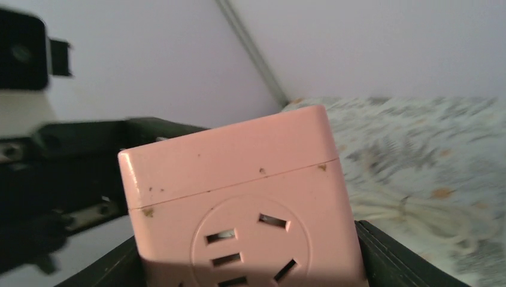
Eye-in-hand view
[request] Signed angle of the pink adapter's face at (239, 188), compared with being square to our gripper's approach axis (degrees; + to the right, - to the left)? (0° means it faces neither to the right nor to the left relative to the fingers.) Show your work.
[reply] Normal (right, down, forward): (0.03, 0.03, -1.00)
Fingers: (0.03, -0.42, 0.91)
Result: 5
